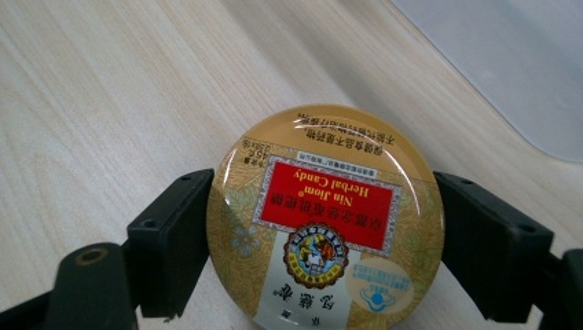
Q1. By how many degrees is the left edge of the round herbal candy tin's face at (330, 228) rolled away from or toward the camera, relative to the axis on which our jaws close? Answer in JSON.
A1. {"direction": "none", "degrees": 0}

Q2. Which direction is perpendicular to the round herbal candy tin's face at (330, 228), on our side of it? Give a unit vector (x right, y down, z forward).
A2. [0.00, -0.21, -0.98]

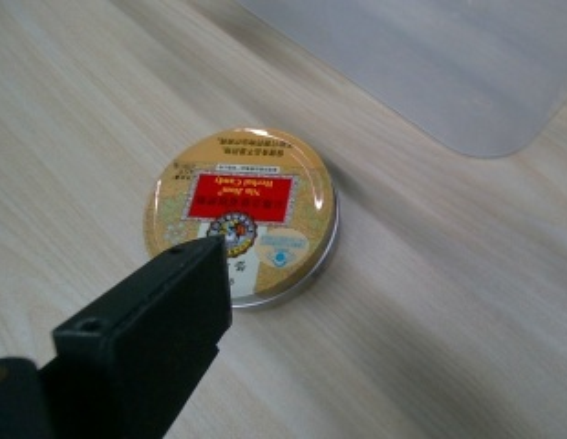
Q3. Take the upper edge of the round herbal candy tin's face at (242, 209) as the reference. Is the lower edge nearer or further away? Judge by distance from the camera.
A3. Nearer.

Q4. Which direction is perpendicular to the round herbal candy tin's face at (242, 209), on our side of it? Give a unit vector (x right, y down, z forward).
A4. [-0.24, -0.40, -0.88]

